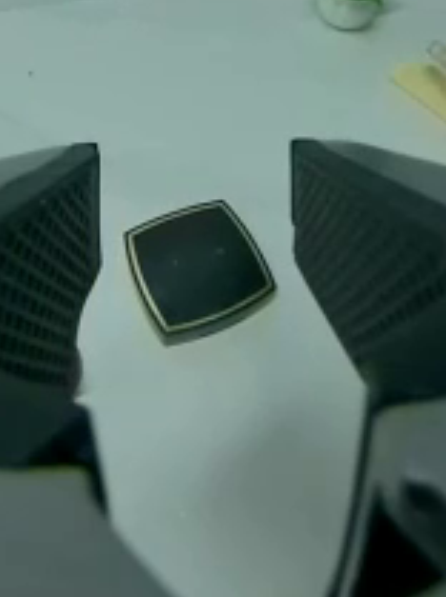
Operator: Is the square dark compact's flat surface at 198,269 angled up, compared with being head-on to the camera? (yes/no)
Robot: yes
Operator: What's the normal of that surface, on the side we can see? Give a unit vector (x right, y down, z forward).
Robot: x=0.08, y=-0.37, z=-0.92
